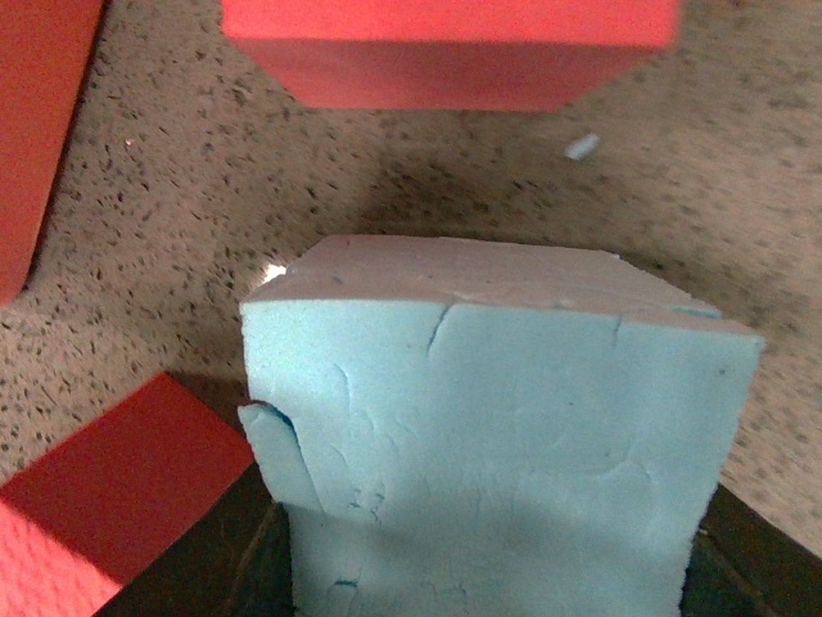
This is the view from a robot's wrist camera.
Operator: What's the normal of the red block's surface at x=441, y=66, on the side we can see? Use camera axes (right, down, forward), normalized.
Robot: (-0.01, 0.98, 0.21)
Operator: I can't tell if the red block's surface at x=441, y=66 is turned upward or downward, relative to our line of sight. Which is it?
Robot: Down.
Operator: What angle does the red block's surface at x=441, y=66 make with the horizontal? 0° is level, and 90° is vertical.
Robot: 89 degrees.
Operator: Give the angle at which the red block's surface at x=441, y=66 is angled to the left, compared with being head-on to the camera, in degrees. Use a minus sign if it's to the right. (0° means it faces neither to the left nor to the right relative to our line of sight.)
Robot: 3
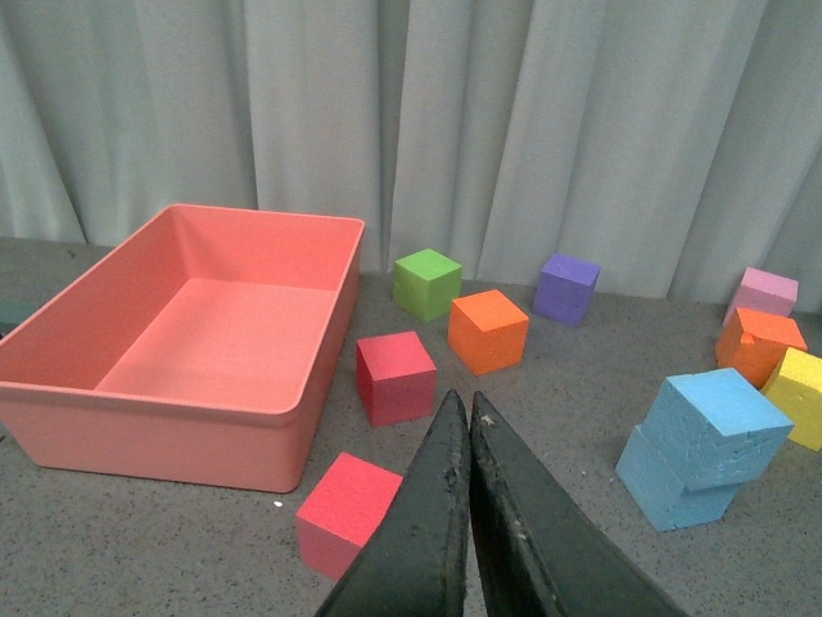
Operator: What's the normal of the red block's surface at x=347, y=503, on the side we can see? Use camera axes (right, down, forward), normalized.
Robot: (0.04, -0.82, -0.56)
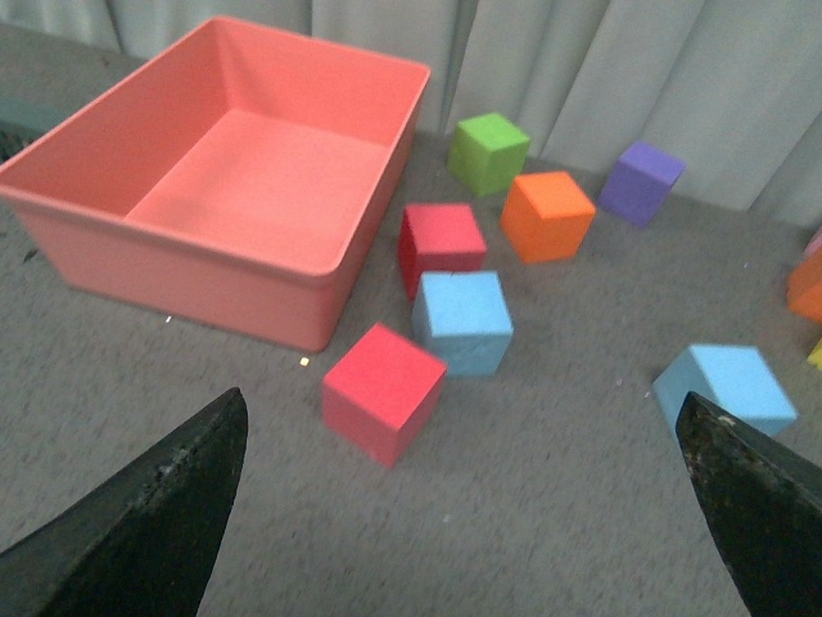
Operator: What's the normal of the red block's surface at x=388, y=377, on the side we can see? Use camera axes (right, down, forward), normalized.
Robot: (0.13, -0.63, -0.77)
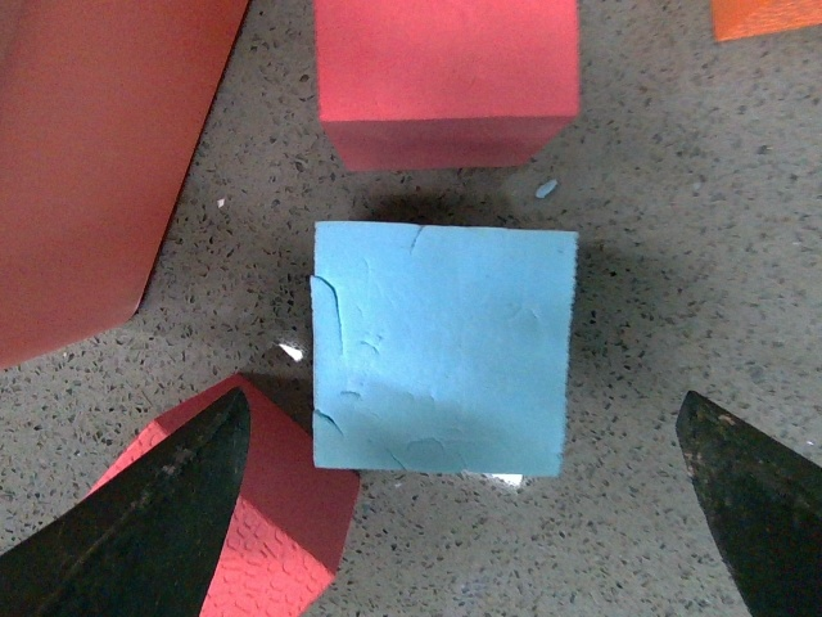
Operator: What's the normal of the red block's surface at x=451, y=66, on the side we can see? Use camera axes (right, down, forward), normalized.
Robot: (0.02, 0.08, -1.00)
